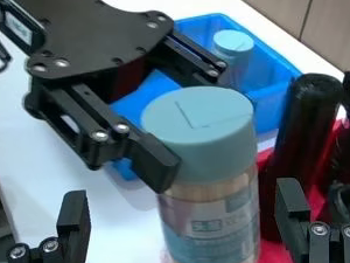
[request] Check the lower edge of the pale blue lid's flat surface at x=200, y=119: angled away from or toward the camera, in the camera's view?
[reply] Toward.
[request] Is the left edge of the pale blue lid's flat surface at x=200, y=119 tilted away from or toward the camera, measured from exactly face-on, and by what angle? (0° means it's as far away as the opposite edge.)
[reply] Away by 9°.
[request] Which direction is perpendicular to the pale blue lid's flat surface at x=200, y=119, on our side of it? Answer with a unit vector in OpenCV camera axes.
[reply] (-0.11, -0.82, -0.56)
